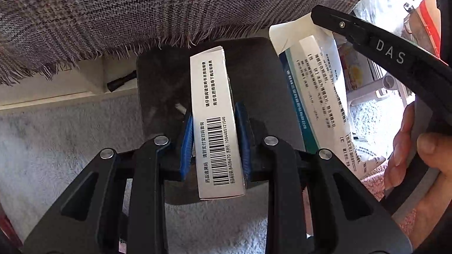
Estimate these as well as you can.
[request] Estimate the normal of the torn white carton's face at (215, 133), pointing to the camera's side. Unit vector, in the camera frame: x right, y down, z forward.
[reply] (-0.17, -0.27, -0.95)
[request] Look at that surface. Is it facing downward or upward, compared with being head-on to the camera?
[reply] up
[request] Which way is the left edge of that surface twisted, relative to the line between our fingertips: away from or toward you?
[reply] away
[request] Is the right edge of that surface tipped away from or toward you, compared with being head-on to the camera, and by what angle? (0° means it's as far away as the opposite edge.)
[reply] toward by 13 degrees
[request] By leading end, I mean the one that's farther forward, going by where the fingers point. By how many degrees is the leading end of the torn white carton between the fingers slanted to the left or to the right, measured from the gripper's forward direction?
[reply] left by 7 degrees
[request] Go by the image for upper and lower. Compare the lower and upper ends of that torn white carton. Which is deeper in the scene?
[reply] upper
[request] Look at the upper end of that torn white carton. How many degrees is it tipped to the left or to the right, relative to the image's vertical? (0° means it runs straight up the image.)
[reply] left by 6 degrees
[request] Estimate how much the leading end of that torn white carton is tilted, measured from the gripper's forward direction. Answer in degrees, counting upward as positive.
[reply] 36
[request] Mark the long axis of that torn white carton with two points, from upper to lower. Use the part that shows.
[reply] (207, 47) and (222, 198)
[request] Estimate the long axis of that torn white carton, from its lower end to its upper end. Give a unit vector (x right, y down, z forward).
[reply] (-0.12, -0.95, 0.30)
